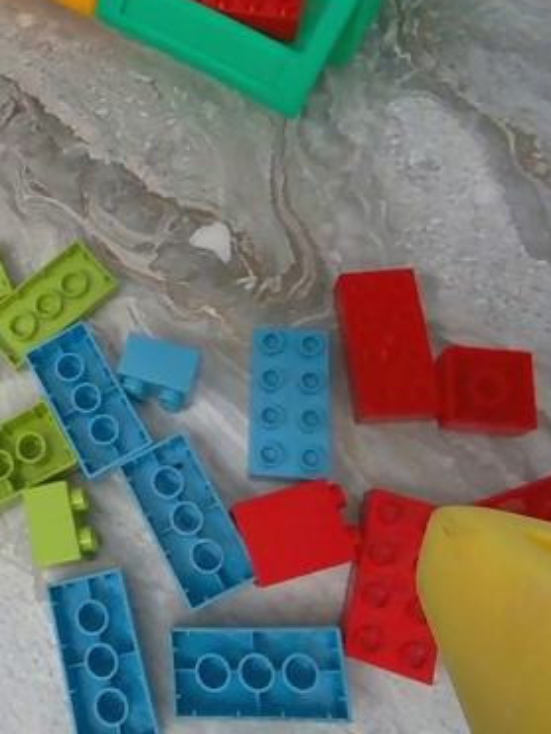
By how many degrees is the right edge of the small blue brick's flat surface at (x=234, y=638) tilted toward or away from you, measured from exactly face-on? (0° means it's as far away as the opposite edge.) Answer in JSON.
{"direction": "away", "degrees": 2}
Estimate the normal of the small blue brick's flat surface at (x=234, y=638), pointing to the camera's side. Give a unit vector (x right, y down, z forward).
x=0.09, y=-0.39, z=-0.92
